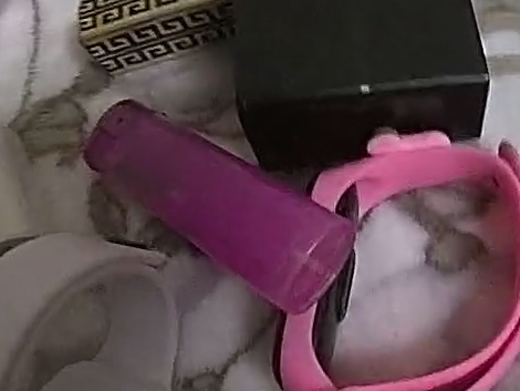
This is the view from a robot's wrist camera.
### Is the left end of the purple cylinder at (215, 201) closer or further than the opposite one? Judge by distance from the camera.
Further.

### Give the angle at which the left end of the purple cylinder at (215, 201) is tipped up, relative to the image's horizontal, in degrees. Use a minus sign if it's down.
34

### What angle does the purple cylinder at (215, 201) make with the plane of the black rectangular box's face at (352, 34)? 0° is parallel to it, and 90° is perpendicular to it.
20°.

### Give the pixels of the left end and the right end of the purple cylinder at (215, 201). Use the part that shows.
(97, 121) and (334, 282)

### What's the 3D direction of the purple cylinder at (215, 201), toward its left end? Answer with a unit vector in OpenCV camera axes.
x=-0.63, y=-0.40, z=0.66

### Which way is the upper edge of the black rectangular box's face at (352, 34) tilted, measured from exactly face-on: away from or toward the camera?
Away.

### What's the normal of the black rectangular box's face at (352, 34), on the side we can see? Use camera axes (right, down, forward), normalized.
x=-0.14, y=-0.40, z=-0.90

